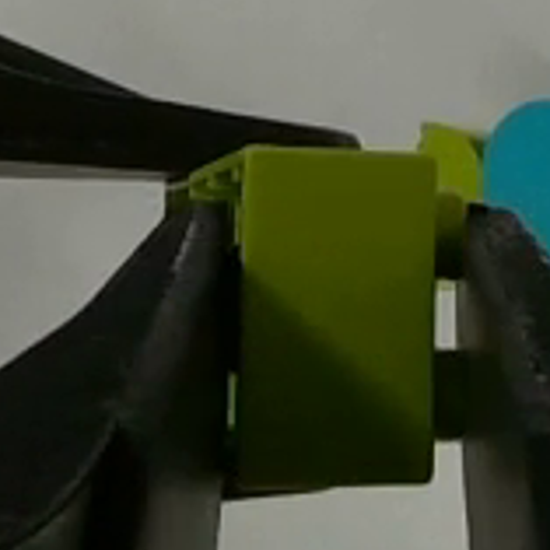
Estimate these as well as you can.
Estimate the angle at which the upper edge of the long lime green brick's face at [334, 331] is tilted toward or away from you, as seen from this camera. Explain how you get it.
Normal (right, down, forward): x=0.12, y=-0.05, z=-0.99
Result: 1° away

